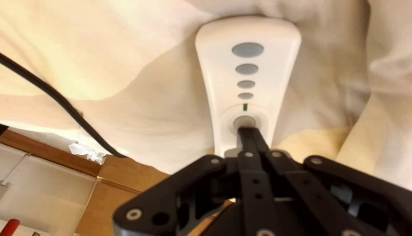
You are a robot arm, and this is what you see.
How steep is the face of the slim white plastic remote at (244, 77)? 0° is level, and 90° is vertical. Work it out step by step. Normal (right, down, forward): [-0.02, 0.74, -0.68]
Up: [0.00, 0.69, -0.72]
Result: 4°
